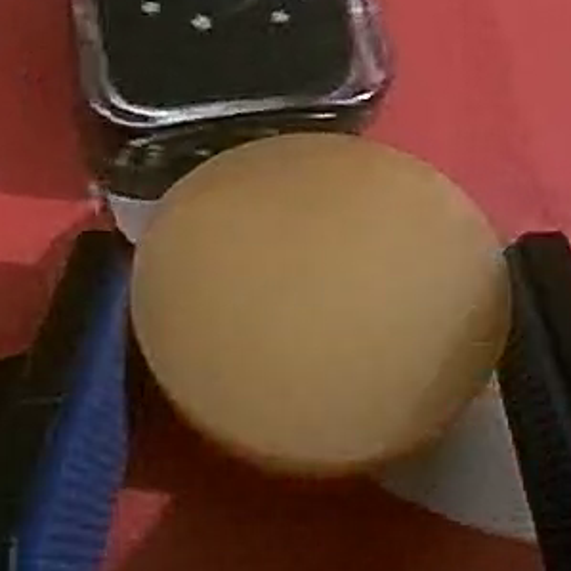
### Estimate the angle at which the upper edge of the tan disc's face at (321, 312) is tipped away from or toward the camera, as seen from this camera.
away by 20 degrees

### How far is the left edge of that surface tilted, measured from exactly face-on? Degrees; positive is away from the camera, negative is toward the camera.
-3

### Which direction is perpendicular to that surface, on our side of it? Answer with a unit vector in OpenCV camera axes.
x=0.02, y=-0.35, z=-0.93

